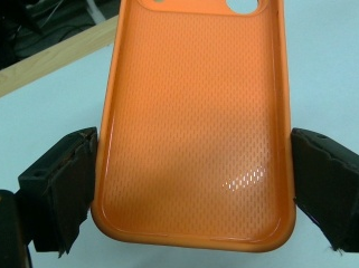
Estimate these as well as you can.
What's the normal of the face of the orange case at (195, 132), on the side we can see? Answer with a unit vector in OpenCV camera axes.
[0.01, -0.24, -0.97]
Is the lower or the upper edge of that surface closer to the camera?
Lower
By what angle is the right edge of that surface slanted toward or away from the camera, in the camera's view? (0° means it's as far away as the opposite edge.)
Away by 4°
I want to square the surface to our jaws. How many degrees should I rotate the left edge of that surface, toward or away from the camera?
Turn it toward the camera by 2°
